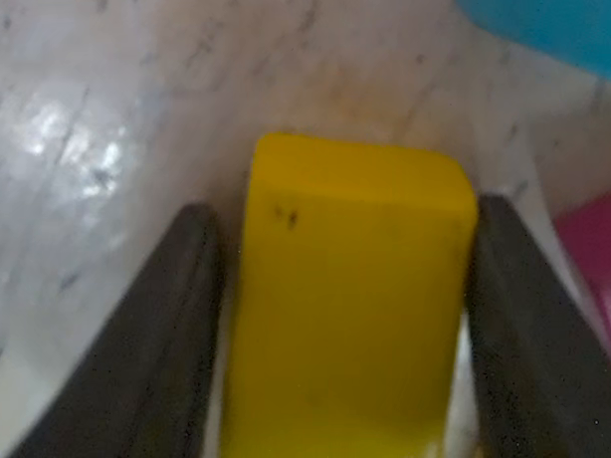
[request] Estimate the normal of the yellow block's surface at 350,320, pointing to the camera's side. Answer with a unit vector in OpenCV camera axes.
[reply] x=-0.02, y=0.45, z=-0.89
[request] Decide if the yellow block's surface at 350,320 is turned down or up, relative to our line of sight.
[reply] Down
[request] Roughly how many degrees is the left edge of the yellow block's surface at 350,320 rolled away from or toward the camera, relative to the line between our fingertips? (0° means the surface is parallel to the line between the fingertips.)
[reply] 1 degree toward
